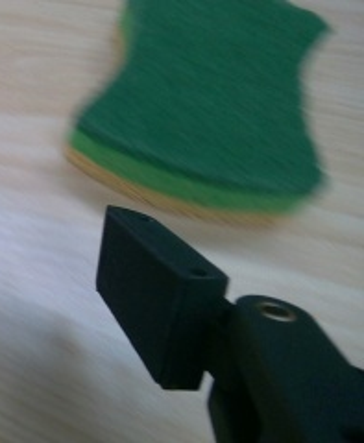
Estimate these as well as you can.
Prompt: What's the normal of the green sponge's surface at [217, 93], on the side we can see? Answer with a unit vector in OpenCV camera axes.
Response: [0.39, -0.46, -0.80]

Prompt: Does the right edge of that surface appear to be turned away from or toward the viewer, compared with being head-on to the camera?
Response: Away from the viewer.

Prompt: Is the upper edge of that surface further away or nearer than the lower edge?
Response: Further away.

